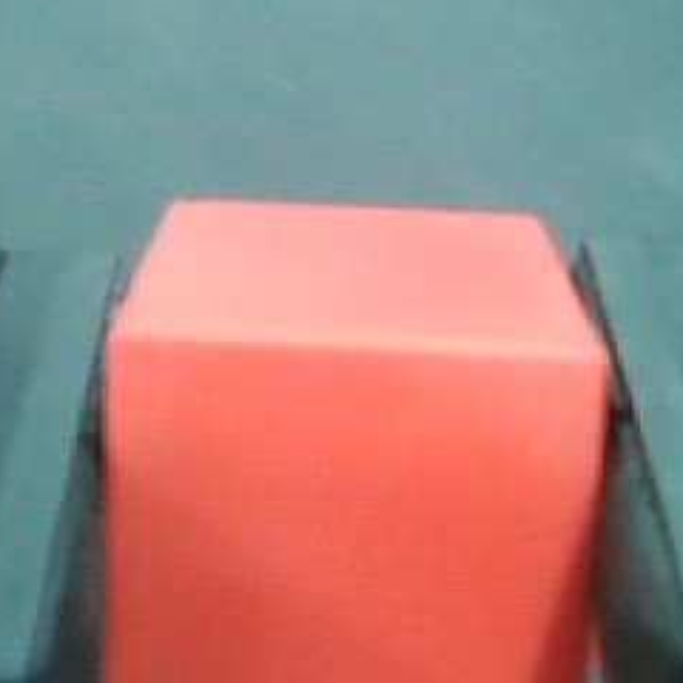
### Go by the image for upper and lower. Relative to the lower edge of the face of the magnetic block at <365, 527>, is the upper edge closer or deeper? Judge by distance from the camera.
closer

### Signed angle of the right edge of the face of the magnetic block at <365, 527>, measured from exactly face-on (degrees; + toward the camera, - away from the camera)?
1

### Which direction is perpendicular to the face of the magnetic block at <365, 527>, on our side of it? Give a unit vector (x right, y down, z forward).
(-0.03, 0.41, -0.91)

